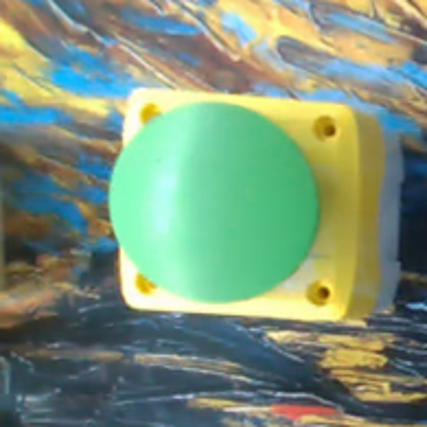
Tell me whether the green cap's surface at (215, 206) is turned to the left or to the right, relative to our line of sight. To the left.
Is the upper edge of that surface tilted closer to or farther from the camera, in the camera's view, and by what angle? 3° farther from the camera.
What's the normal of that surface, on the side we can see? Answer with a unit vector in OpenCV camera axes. x=-0.33, y=-0.04, z=-0.94
